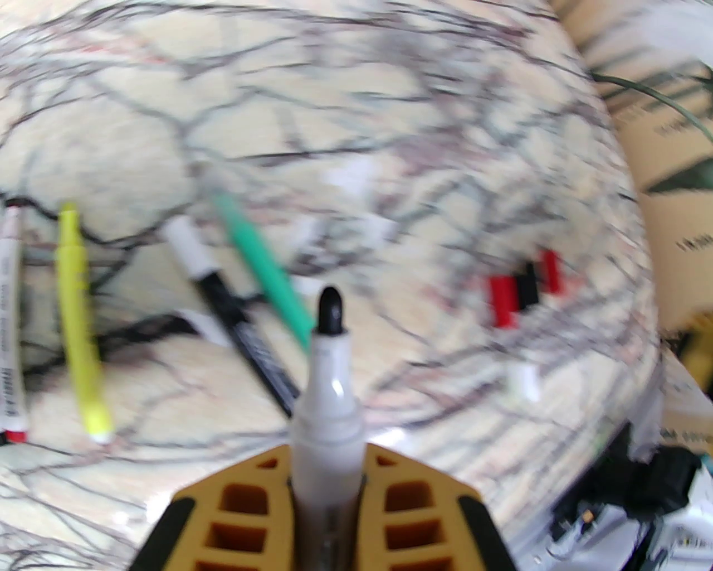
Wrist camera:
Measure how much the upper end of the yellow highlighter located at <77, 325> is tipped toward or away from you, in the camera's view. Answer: 3 degrees away
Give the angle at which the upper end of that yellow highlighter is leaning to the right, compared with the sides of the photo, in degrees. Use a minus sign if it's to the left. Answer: -8
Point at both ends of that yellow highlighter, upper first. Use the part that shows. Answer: <69, 203> and <104, 444>
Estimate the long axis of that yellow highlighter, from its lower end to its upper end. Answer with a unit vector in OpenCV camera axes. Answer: x=-0.18, y=-0.98, z=0.04
